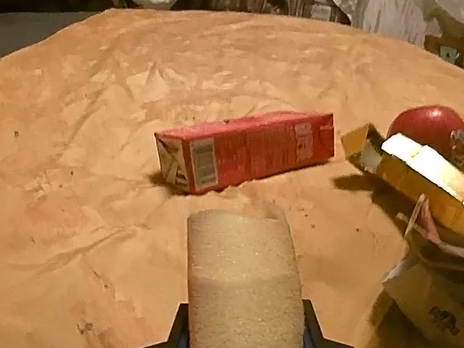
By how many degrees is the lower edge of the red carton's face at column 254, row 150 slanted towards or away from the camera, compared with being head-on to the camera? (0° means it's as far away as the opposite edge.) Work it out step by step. Normal (right, down, forward): x=0.46, y=0.16, z=-0.87
Result: away from the camera by 8°
